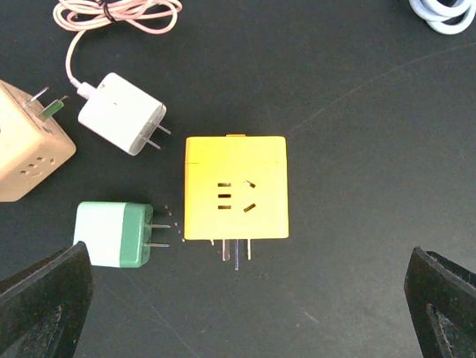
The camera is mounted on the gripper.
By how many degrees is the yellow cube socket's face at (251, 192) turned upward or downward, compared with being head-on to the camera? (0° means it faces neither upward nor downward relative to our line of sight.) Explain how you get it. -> Normal (right, down, forward): (0.02, -0.06, -1.00)
Result: 1 degree upward
